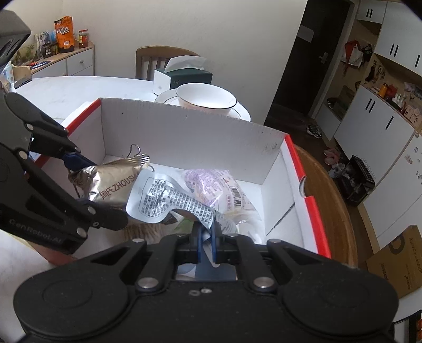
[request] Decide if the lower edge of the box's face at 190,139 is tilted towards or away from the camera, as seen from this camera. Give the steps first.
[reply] Normal (right, down, forward): [-0.06, 0.65, -0.76]
Result: Away.
